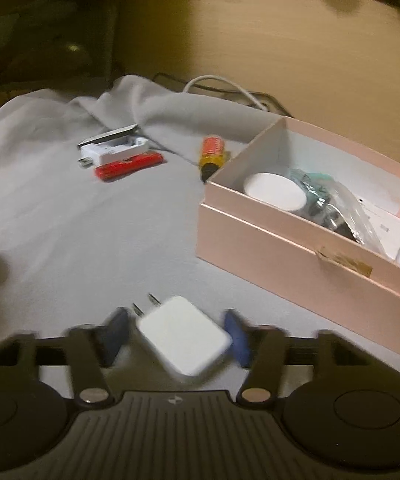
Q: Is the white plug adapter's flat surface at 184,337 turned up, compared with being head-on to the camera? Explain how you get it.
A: Normal (right, down, forward): x=0.02, y=-0.73, z=-0.68
Result: Yes.
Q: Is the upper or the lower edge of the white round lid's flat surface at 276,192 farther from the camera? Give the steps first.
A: Normal (right, down, forward): x=0.08, y=-0.68, z=-0.72
Result: Upper.
